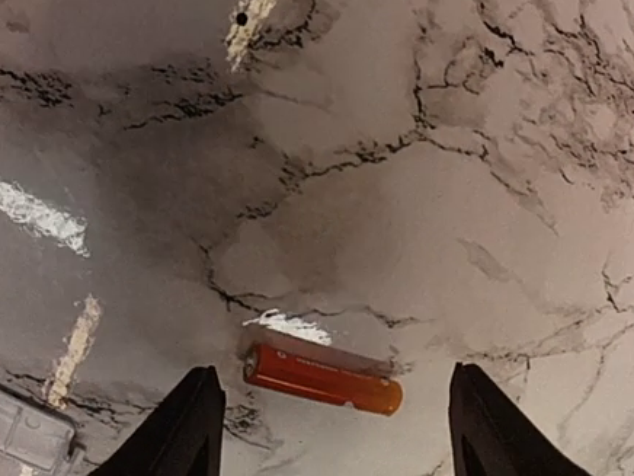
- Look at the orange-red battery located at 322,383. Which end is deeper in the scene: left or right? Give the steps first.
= Ends: right 401,402; left 245,361
Axis, left to right (right, down, forward): [0.86, 0.36, 0.36]
Result: right
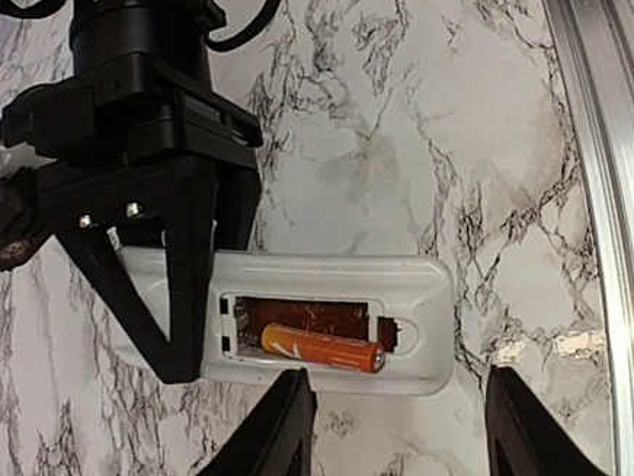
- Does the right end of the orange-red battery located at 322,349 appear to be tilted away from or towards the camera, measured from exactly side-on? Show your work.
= Ends: right 383,361; left 262,336
Axis, left to right (right, down, forward): [0.89, 0.10, -0.44]
Result: towards
